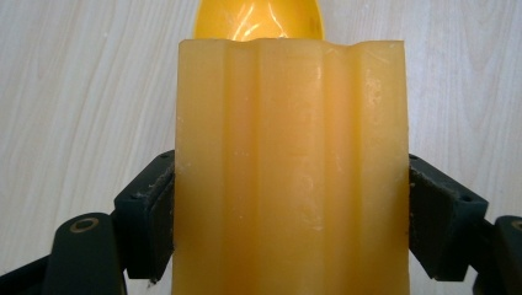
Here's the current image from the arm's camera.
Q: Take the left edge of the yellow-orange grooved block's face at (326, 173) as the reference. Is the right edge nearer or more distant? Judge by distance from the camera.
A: more distant
